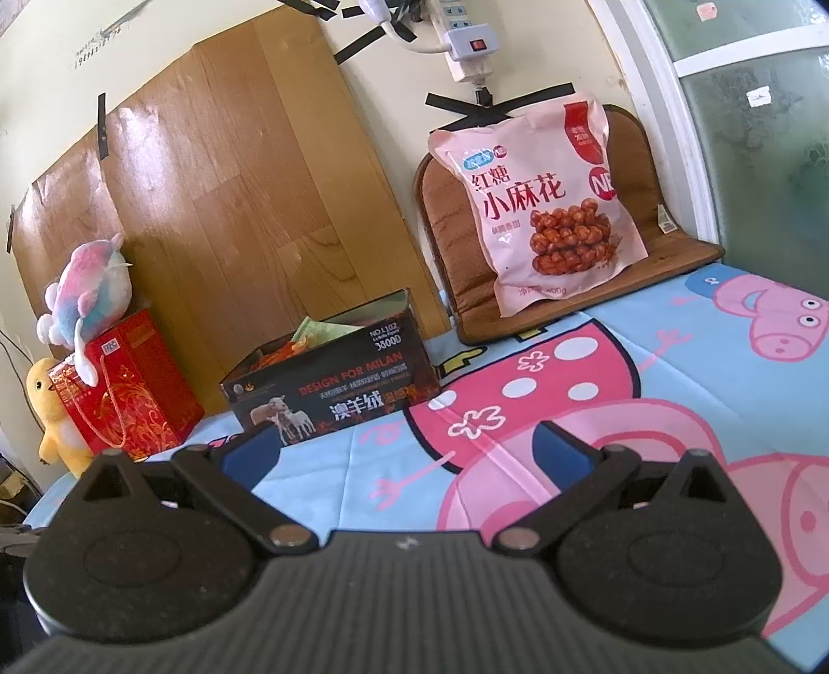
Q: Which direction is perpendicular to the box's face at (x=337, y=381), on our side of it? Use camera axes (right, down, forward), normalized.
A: x=0.02, y=0.29, z=-0.96
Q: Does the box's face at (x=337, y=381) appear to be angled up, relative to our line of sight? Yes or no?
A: no
